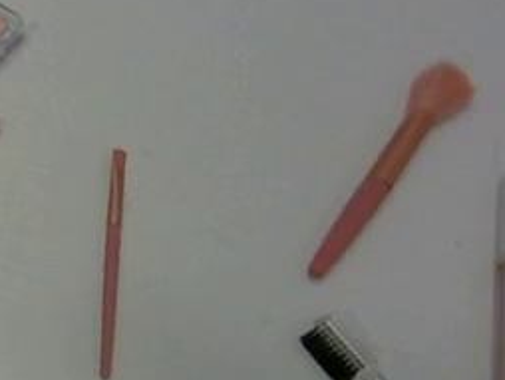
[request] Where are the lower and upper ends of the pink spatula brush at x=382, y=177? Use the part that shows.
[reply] x=313, y=277 and x=459, y=66
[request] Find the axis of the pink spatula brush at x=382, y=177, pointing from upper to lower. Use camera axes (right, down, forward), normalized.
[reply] [-0.46, 0.71, -0.53]
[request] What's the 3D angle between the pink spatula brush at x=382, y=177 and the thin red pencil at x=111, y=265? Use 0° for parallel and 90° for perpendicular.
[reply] 30 deg
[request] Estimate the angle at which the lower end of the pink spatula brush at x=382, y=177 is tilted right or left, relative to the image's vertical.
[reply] 35 deg left
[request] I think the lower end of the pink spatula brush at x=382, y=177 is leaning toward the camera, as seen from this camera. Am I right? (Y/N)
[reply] Y
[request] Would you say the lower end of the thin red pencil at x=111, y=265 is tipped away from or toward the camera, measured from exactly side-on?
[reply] toward
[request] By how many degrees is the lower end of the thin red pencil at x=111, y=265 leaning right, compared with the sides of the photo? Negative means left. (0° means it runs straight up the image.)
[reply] -3
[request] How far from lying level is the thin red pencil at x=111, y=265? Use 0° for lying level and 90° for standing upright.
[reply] 1 deg
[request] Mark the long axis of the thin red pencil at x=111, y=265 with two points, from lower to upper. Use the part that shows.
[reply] x=105, y=379 and x=118, y=150
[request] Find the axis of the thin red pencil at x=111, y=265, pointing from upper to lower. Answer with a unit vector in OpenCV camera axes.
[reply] [0.03, 0.88, -0.48]
